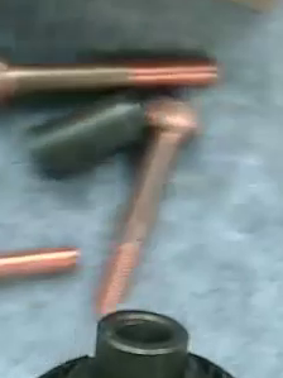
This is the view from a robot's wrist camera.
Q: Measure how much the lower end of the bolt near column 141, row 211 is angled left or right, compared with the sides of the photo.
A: 19° left
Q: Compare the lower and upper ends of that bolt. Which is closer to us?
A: upper
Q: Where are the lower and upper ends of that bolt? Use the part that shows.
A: column 104, row 318 and column 179, row 100
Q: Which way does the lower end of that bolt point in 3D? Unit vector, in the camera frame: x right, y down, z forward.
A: x=-0.32, y=0.93, z=0.19
